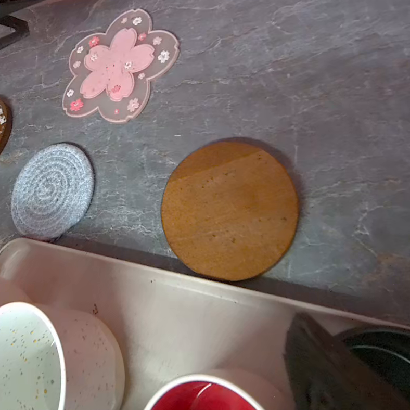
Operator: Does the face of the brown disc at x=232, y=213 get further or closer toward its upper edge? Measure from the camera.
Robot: Further.
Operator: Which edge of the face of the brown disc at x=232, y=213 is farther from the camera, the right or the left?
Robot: Left.
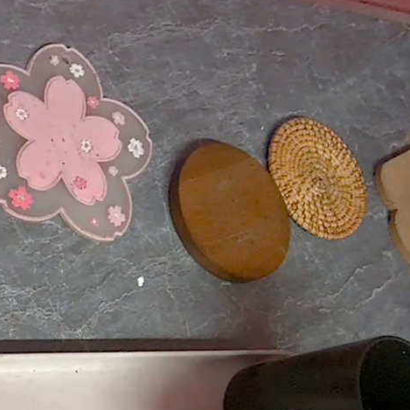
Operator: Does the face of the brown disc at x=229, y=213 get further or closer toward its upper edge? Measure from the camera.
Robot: Further.
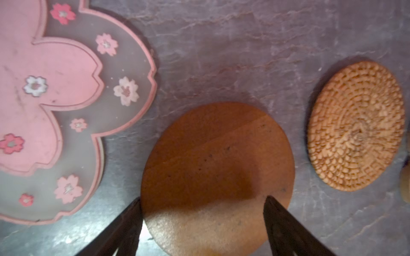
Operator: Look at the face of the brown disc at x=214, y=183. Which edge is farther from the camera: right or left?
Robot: Right.
